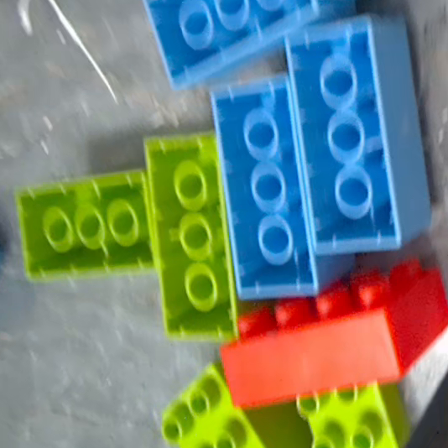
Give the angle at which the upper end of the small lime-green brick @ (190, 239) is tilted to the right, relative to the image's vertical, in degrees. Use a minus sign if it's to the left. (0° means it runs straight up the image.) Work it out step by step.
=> Ends: upper (179, 134); lower (203, 350)
Result: -6
